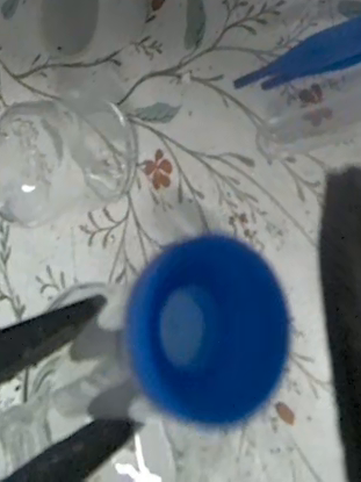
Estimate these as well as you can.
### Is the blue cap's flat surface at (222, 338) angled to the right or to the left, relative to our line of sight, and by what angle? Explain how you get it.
Normal (right, down, forward): [-0.24, -0.09, -0.97]
Result: Left by 12°.

